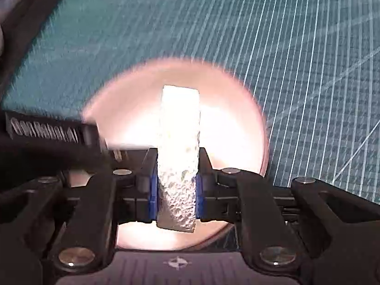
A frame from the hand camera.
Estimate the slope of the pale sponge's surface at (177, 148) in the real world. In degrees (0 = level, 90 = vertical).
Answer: 21 degrees
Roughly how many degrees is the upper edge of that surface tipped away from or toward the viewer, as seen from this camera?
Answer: 10 degrees away
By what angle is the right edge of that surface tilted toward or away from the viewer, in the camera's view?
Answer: 1 degree away
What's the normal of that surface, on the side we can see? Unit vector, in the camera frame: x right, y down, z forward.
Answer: (0.05, -0.19, -0.98)
